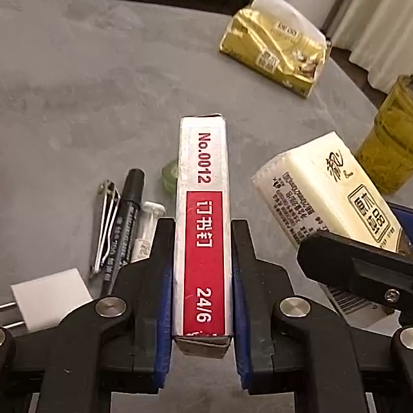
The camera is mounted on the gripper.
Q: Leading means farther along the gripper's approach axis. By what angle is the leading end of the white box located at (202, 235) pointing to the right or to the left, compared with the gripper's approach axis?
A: 1 deg right
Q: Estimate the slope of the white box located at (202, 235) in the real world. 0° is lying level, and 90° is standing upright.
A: 11 deg
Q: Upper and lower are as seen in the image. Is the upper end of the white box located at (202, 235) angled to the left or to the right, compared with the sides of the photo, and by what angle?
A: 1 deg right
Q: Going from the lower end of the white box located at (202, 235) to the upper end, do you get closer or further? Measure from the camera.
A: Further
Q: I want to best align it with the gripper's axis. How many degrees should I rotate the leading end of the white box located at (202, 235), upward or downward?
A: Turn it 35 deg down
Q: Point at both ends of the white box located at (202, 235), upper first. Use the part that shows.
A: (204, 115) and (200, 355)
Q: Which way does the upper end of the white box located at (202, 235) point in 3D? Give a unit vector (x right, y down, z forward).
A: [0.01, -0.88, 0.48]
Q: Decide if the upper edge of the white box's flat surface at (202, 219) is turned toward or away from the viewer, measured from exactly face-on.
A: Away
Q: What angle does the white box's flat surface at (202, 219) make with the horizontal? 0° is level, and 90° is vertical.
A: 21 deg
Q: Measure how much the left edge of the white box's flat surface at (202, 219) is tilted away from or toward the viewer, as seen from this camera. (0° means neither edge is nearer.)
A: 1 deg toward
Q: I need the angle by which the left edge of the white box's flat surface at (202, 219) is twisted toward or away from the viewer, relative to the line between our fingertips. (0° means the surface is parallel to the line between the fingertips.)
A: 0 deg
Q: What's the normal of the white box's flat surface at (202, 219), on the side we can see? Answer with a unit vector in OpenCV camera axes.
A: [0.02, -0.48, -0.88]
